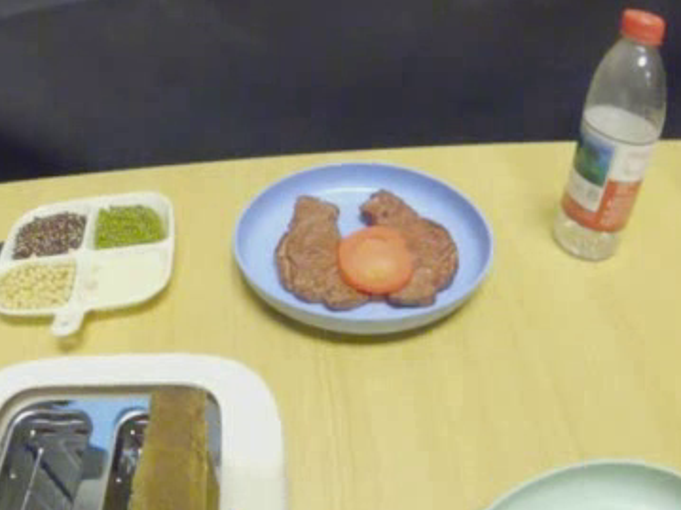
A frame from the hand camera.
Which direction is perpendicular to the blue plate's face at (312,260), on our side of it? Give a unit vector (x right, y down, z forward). [-0.01, -0.72, -0.69]
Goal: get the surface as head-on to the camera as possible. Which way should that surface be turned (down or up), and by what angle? Turn it 46 deg down
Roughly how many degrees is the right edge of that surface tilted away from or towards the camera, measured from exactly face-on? 3 deg towards
